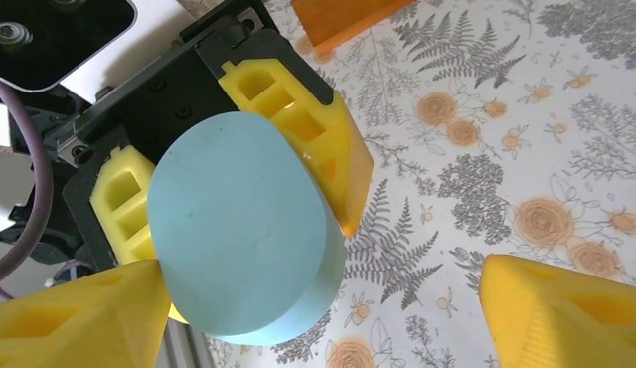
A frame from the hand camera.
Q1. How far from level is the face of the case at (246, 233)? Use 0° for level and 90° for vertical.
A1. 15 deg

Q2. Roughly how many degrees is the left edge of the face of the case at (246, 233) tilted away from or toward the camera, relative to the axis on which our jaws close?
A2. away from the camera by 14 deg

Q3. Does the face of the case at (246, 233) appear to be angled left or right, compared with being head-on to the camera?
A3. left

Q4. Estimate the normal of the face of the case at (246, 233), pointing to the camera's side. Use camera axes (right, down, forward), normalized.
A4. (-0.25, -0.22, -0.94)

